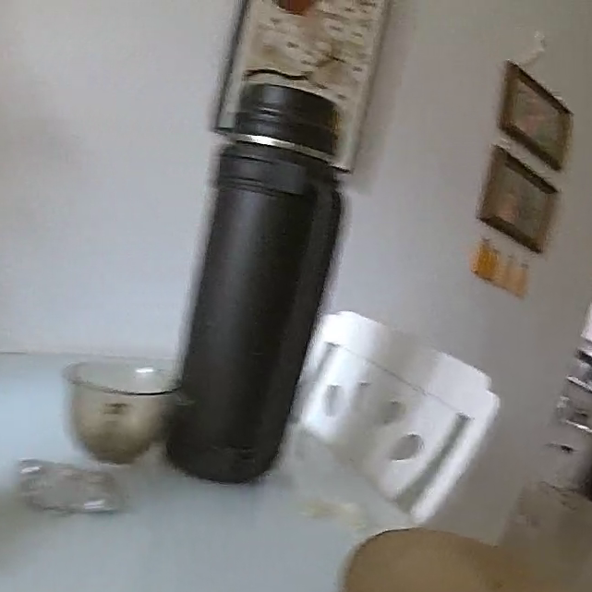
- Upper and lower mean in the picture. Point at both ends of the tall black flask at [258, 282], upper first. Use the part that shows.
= [294, 87] and [216, 481]
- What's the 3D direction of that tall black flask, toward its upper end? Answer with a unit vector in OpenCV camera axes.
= [0.23, -0.97, -0.06]
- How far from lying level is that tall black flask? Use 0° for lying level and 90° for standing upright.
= 88 degrees
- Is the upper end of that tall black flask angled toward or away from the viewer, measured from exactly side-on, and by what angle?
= 3 degrees toward
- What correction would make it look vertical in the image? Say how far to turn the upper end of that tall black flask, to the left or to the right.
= turn it 11 degrees left
